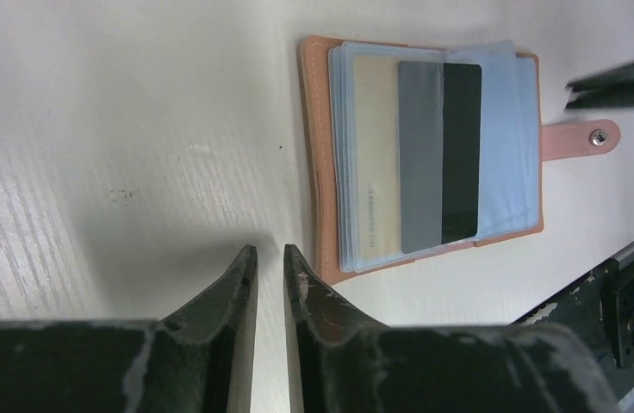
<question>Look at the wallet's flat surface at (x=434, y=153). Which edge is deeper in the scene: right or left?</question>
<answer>The right edge.</answer>
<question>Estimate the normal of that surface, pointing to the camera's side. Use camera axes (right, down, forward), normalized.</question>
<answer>[0.51, 0.10, -0.85]</answer>
